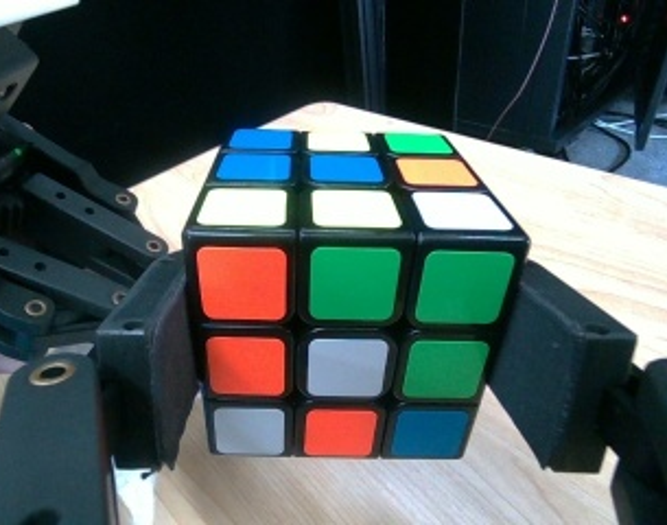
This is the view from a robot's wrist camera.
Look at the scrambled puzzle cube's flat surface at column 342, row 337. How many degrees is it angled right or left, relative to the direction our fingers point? 1° left.
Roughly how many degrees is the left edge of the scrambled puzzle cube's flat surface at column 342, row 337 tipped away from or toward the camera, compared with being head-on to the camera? 6° toward the camera.
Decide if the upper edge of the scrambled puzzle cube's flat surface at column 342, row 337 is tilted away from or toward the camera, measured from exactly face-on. Toward the camera.
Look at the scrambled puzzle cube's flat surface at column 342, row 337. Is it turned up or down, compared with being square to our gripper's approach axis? Down.
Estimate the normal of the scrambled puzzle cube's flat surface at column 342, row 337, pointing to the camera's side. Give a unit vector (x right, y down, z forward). (0.07, 0.47, -0.88)
